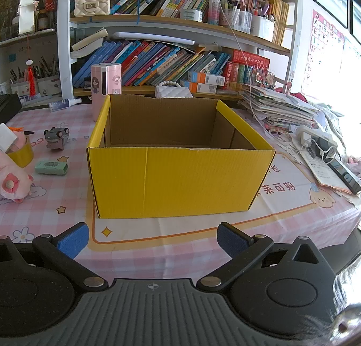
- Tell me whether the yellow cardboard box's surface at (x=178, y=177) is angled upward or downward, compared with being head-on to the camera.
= downward
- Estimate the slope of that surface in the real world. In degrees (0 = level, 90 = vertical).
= 90 degrees
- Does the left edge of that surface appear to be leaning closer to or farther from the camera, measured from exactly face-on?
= closer to the camera
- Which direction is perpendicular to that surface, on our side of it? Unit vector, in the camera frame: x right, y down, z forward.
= [0.20, 0.62, -0.76]
